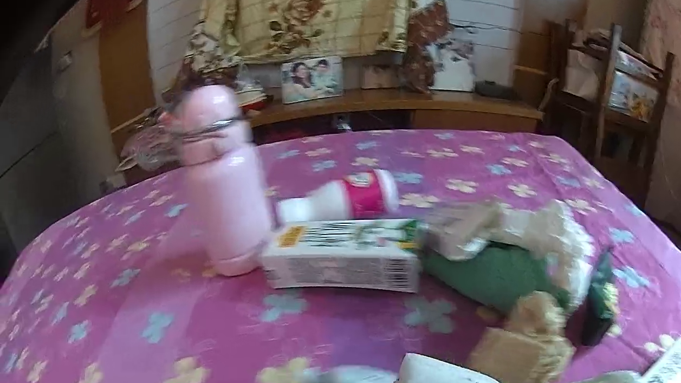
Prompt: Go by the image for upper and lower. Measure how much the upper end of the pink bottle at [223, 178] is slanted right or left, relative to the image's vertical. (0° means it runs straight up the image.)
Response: left by 13 degrees

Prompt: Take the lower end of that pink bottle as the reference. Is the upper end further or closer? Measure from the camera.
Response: closer

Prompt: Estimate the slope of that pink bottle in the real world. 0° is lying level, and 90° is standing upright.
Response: 84 degrees

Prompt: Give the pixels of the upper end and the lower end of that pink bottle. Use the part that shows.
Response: [207, 85] and [249, 271]

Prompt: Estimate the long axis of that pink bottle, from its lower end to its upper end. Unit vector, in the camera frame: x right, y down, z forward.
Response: (-0.12, -0.94, -0.32)

